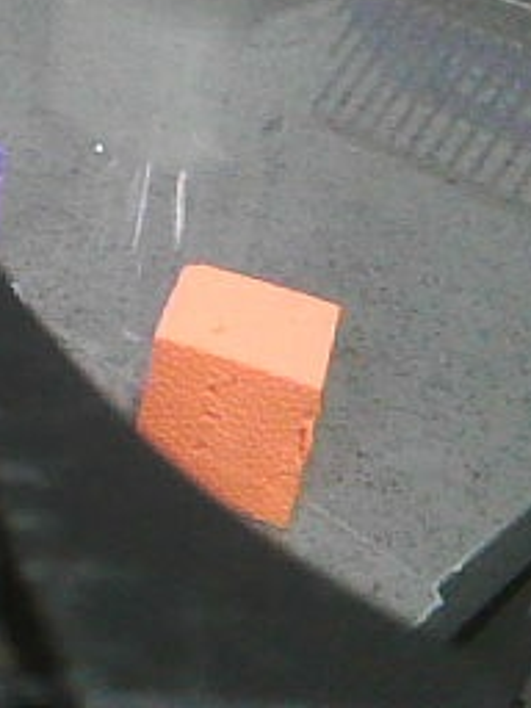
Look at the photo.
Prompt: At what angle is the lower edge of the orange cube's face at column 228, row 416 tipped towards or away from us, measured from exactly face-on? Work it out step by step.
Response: Normal (right, down, forward): (-0.18, 0.50, -0.85)
Result: Away from us by 33 degrees

